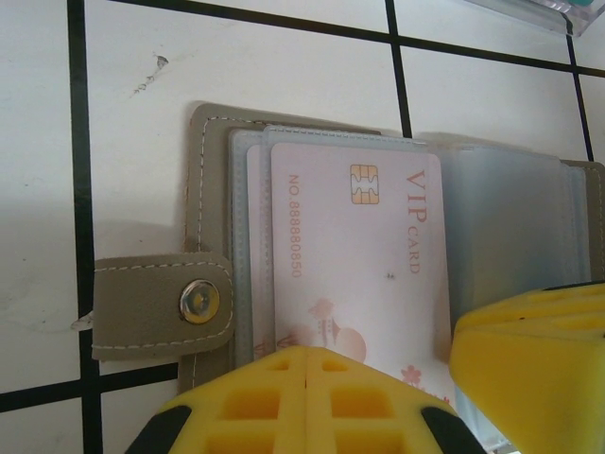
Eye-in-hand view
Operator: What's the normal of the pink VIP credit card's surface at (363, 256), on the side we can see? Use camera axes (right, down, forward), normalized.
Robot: [0.34, -0.15, -0.93]
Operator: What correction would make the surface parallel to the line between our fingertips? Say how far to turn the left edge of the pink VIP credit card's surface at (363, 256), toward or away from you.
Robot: Turn it away from me by 20°
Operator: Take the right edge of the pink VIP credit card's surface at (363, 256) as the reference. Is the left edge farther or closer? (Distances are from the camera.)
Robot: Closer
